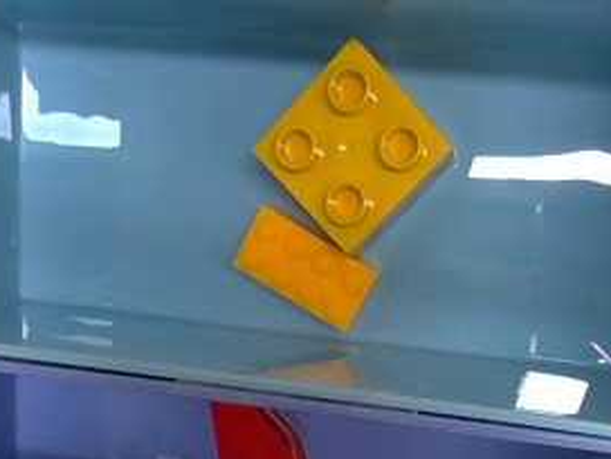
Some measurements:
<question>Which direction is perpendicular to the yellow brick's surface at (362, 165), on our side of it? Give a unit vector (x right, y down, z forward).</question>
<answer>x=-0.16, y=-0.04, z=-0.99</answer>
